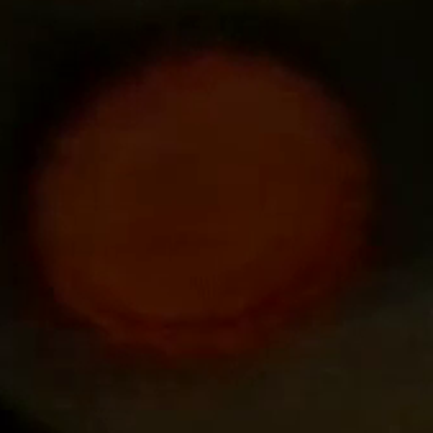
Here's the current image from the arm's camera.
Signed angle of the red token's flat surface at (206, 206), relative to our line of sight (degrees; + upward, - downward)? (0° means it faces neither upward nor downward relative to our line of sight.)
-29
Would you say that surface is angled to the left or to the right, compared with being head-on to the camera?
Right.
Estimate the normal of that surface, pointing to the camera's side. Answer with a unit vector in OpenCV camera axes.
x=0.21, y=0.48, z=-0.85
